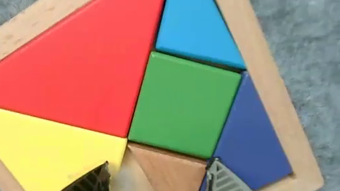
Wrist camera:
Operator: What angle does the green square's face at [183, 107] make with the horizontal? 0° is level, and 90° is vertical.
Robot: 1°
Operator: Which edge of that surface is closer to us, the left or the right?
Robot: left
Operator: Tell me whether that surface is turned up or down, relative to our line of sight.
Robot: down
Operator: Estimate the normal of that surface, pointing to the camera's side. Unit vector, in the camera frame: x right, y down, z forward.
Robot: x=0.14, y=0.23, z=-0.96
